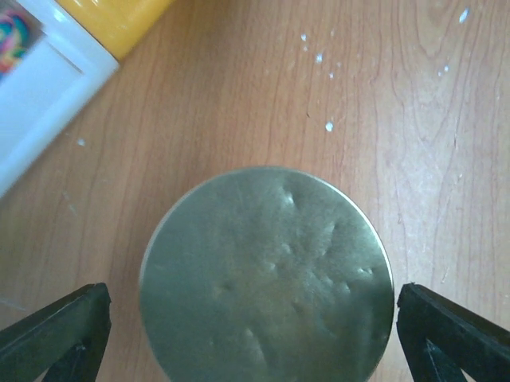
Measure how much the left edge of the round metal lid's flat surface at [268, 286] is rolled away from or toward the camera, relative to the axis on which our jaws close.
1° away
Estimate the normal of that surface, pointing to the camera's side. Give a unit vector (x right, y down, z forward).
x=-0.02, y=-0.15, z=-0.99
